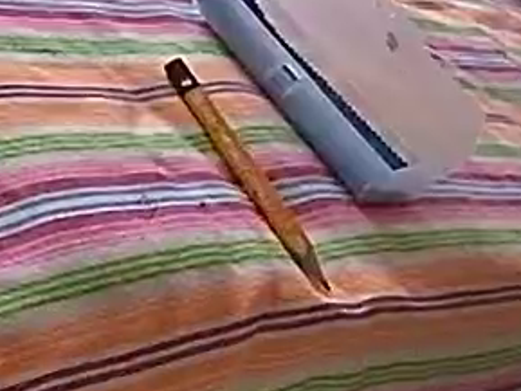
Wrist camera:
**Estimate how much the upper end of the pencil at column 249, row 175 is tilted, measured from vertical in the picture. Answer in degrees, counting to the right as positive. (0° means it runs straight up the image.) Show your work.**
Ends: upper column 166, row 62; lower column 330, row 290
Result: -36

